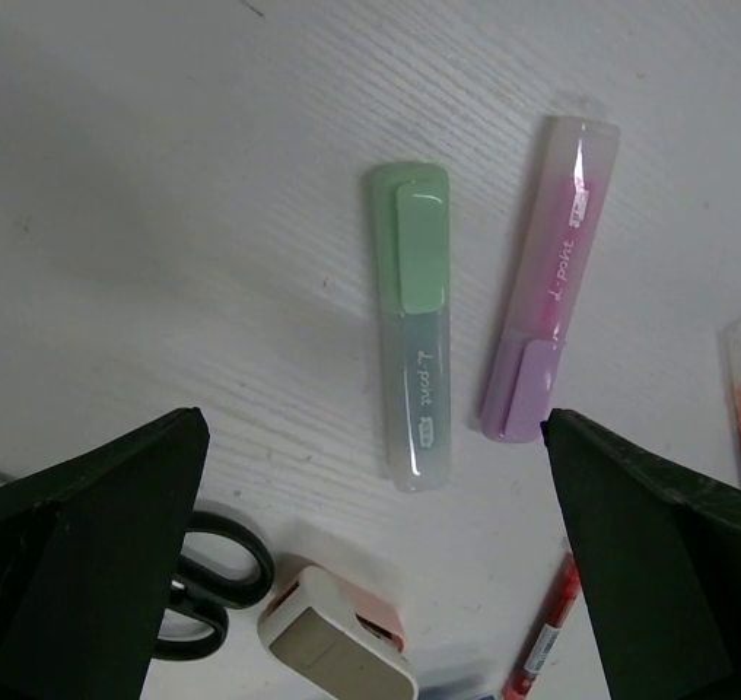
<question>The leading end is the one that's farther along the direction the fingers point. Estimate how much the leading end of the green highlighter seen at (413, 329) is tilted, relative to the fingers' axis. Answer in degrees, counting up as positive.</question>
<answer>68</answer>
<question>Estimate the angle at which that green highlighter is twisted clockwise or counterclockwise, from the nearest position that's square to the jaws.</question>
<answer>Counterclockwise by 2°.</answer>
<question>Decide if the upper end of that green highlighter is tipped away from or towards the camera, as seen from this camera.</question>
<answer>Towards.</answer>
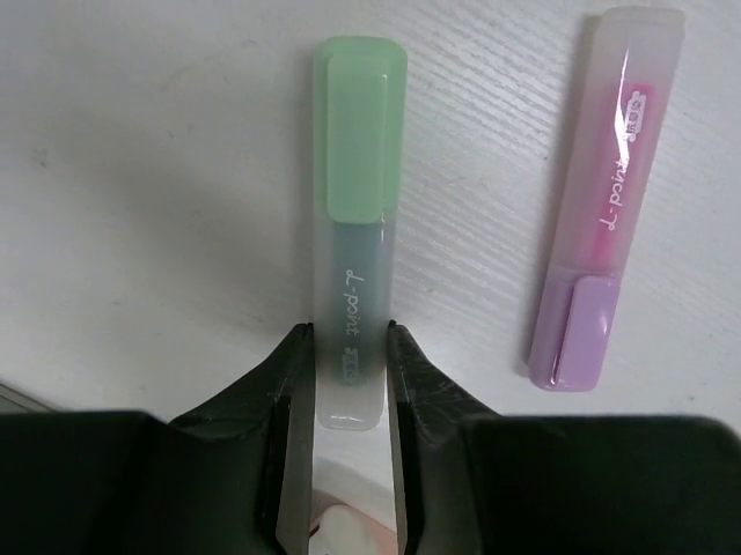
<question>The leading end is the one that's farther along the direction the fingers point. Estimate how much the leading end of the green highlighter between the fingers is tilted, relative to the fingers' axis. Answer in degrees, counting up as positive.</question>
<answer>64</answer>
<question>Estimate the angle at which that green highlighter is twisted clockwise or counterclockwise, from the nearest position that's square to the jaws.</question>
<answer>Clockwise by 4°.</answer>
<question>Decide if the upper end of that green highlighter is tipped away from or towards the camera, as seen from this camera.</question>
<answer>Towards.</answer>
